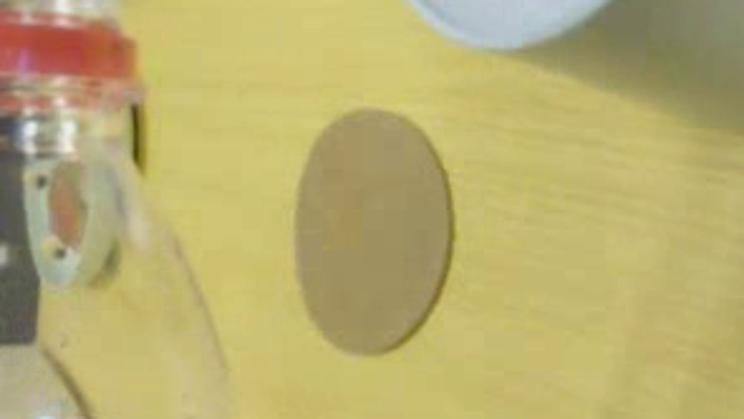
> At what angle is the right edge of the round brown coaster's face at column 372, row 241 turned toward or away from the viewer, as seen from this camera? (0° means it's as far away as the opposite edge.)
54° toward the viewer
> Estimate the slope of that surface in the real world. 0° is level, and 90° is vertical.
1°
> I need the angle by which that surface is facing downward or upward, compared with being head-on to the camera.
7° upward
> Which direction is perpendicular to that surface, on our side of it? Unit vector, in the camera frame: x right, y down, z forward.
(-0.81, -0.08, -0.58)
